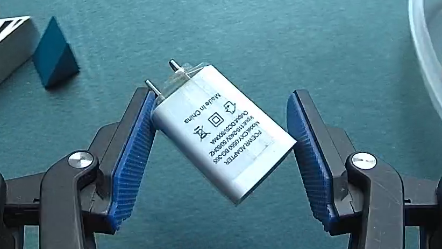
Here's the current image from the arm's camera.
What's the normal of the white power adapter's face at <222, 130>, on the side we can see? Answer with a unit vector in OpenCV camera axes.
x=-0.04, y=-0.32, z=-0.95

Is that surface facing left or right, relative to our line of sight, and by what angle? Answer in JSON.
{"direction": "left", "degrees": 2}

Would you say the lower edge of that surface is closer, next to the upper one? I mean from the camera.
Yep

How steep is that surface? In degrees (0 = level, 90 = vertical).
6 degrees

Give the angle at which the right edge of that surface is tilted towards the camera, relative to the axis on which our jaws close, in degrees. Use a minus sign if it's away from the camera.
3

